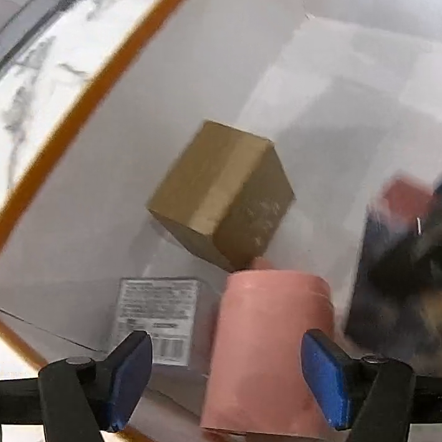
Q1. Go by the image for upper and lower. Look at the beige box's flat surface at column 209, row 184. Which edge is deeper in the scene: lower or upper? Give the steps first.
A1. Normal (right, down, forward): x=-0.31, y=-0.45, z=-0.84
Result: The upper edge.

